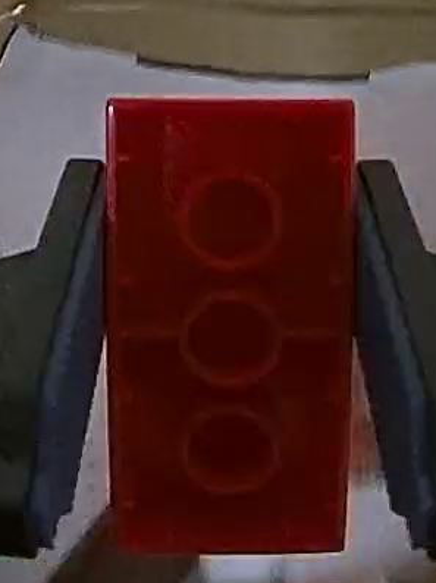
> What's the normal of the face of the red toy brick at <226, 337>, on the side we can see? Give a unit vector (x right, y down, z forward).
x=-0.03, y=0.16, z=-0.99
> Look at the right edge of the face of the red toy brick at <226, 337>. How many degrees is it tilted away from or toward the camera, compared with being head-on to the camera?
toward by 1°
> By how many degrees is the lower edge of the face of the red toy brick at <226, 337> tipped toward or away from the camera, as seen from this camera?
away by 12°
